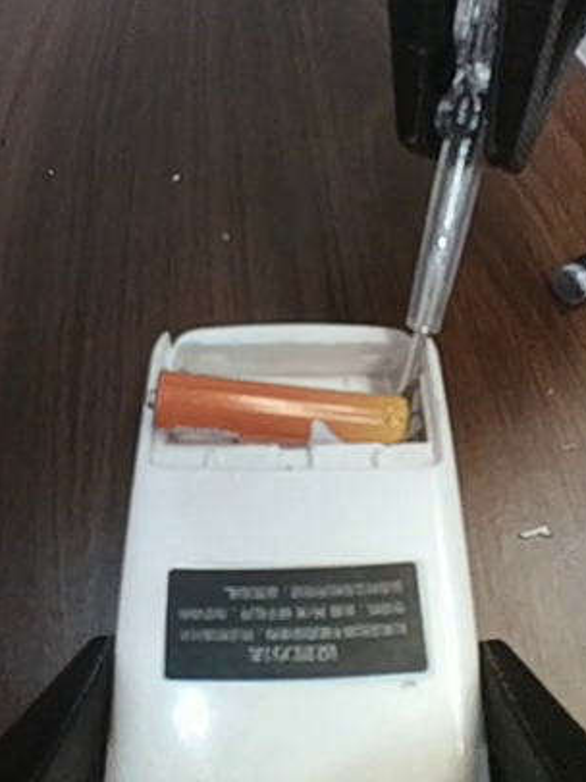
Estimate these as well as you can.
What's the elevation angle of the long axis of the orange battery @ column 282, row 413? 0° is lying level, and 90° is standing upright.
11 degrees

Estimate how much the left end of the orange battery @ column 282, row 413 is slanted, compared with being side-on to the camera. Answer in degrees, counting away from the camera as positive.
-7

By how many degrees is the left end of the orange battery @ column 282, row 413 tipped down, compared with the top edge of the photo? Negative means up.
-4

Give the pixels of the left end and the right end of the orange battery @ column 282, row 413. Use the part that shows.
column 155, row 403 and column 408, row 421

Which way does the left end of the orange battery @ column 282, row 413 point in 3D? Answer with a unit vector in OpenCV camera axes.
(-0.99, -0.07, -0.14)

